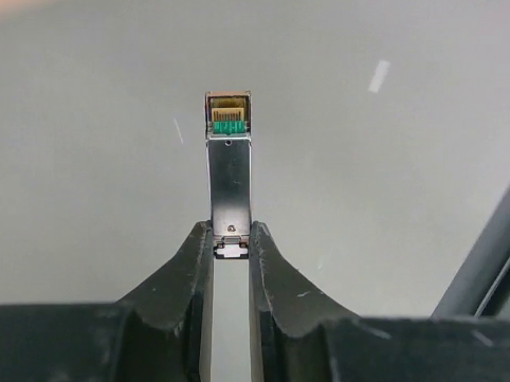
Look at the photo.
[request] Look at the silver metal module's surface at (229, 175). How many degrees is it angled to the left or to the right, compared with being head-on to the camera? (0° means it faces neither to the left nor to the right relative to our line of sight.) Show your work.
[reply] Normal (right, down, forward): x=0.12, y=0.43, z=-0.89
Result: Right by 4 degrees.
